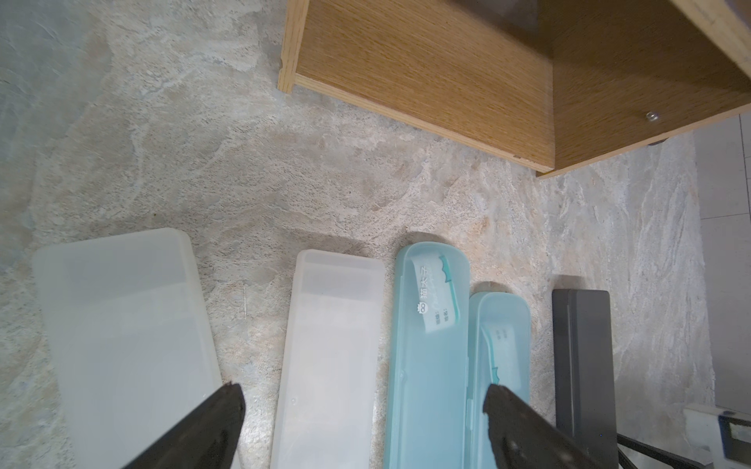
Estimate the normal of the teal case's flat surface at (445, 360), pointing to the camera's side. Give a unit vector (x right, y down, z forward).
[0.40, -0.10, -0.91]
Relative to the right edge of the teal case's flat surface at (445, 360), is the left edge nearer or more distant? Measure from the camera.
nearer
